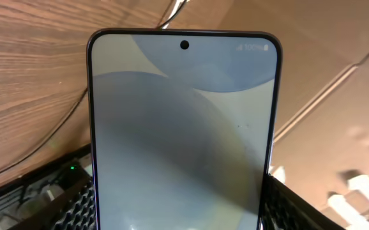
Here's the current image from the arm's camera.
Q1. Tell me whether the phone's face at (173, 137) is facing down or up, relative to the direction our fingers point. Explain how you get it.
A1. Normal (right, down, forward): [0.03, 0.19, -0.98]
Fingers: [-0.05, -0.44, 0.90]
Result: Up

